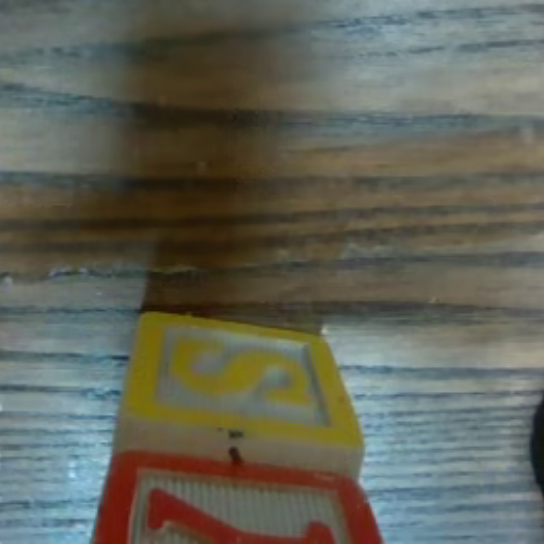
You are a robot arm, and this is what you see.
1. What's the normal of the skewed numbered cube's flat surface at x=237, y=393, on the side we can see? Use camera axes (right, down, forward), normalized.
[0.18, -0.91, -0.36]
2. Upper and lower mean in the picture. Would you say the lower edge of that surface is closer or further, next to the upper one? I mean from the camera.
Closer
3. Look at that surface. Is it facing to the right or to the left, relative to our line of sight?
Right
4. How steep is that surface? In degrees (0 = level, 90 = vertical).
88 degrees
